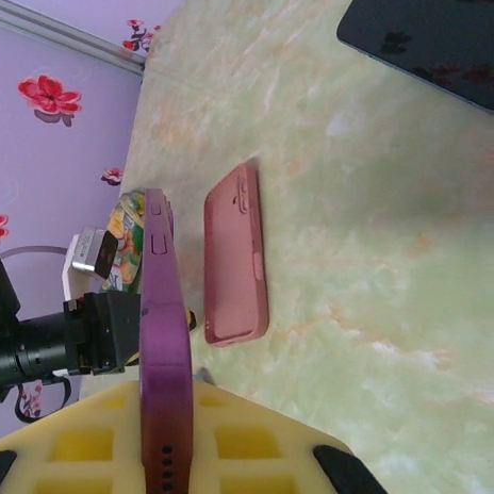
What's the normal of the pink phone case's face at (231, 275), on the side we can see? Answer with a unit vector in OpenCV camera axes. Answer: x=-0.80, y=-0.20, z=-0.57
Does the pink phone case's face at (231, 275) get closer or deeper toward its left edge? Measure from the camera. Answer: Deeper
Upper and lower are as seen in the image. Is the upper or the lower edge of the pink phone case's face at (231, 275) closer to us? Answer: Lower
